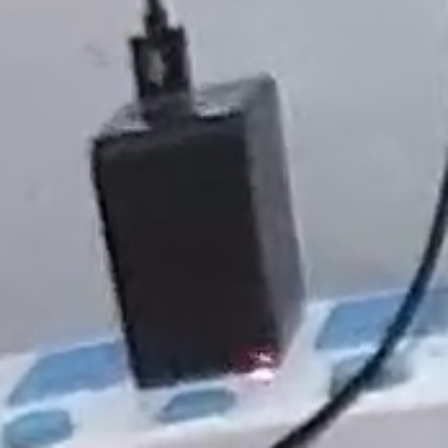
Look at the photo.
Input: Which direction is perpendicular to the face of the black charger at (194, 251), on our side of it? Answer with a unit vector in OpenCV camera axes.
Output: (-0.16, 0.33, -0.93)
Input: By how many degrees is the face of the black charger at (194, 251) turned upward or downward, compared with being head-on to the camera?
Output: Downward by 20°.
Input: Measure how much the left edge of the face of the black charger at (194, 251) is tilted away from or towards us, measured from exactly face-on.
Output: Away from us by 10°.
